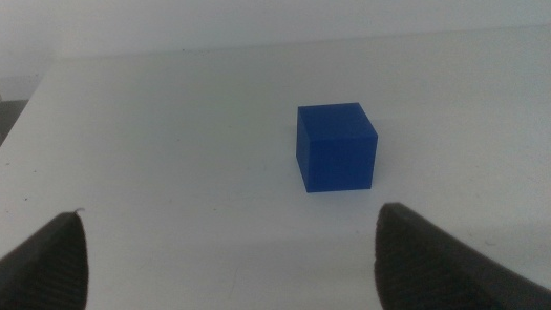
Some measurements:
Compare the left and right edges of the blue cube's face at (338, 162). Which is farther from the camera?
right
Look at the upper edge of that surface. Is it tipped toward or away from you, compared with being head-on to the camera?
toward
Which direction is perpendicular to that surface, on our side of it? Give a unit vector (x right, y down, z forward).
x=0.14, y=0.58, z=-0.81
